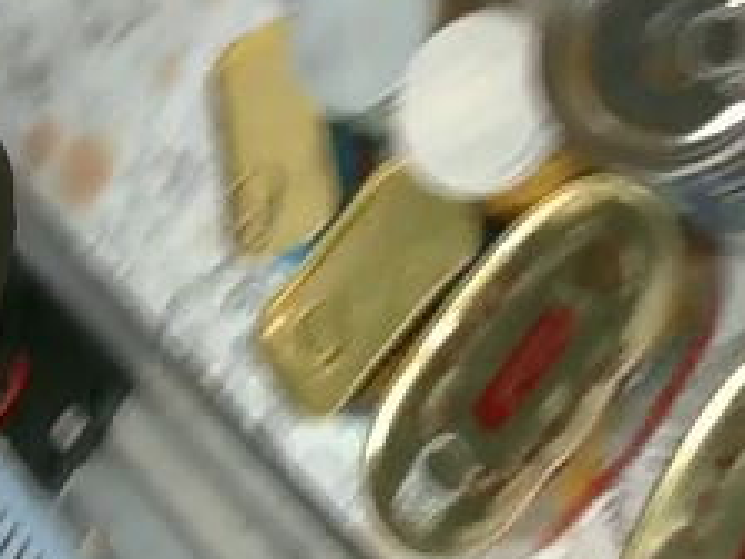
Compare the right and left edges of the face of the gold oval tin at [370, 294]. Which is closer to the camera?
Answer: right
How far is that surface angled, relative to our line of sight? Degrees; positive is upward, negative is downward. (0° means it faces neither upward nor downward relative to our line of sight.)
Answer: 14
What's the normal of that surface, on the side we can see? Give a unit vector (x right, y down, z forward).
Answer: x=-0.58, y=-0.21, z=-0.79
